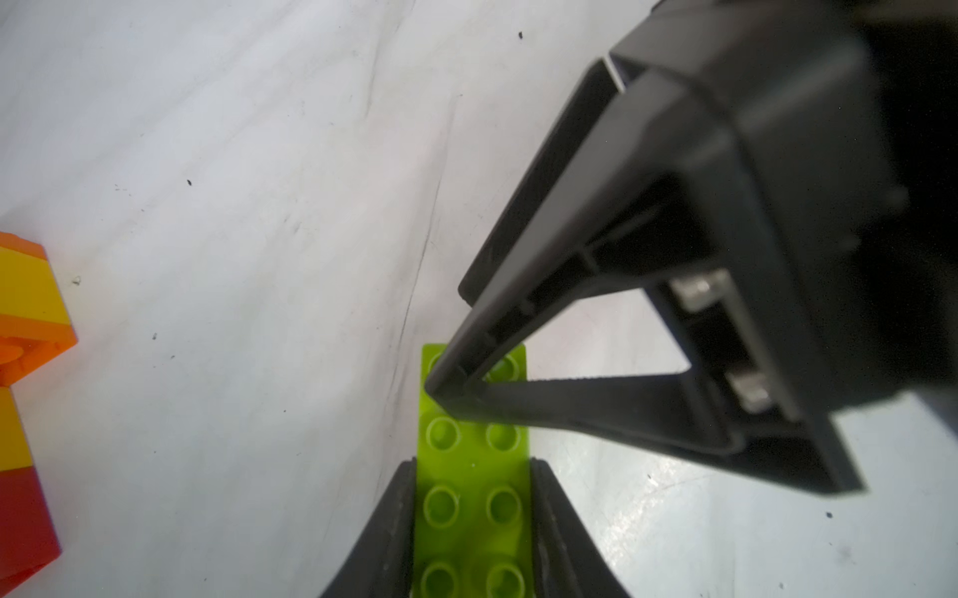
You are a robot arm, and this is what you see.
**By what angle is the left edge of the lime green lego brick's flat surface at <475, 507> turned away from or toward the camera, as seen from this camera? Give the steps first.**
Normal (right, down, forward): [0.06, -0.34, -0.94]
Result: 3 degrees toward the camera

